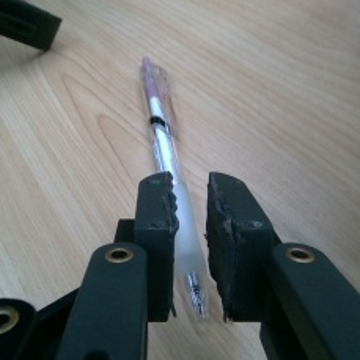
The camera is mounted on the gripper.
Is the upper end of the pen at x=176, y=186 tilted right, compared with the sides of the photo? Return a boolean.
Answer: false
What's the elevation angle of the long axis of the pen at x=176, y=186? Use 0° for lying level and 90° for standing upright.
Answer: 2 deg
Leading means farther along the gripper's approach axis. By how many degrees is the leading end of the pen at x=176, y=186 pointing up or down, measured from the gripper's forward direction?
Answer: 38 deg up
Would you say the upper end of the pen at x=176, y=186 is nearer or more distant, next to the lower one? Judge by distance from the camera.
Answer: more distant
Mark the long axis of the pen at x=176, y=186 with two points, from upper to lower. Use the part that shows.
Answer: x=150, y=57 and x=202, y=318
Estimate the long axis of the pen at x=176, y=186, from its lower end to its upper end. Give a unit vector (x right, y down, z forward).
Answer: (-0.17, -0.82, 0.55)
